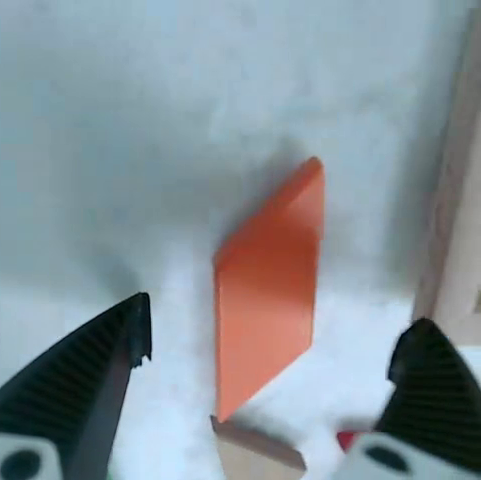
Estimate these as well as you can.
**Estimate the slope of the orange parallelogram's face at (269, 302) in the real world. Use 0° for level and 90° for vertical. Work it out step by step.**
Normal (right, down, forward): (0.22, 0.39, -0.89)
Up: (0.17, 0.38, -0.91)
Result: 3 deg

